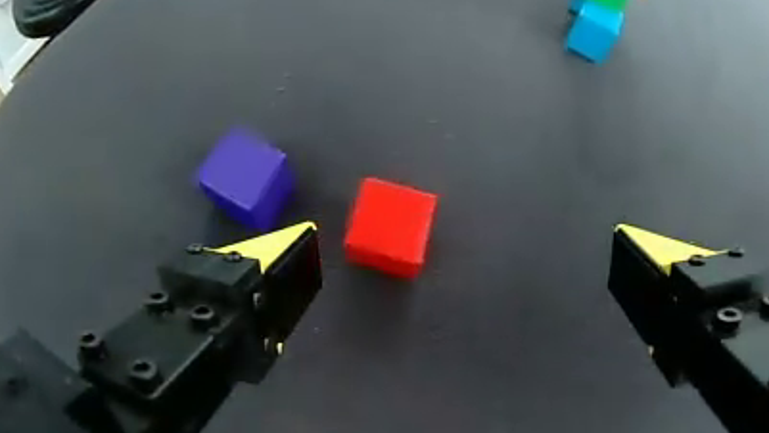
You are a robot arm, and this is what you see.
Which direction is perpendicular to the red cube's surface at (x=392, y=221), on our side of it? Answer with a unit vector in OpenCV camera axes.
(0.04, -0.31, -0.95)
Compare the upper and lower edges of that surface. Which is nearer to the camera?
lower
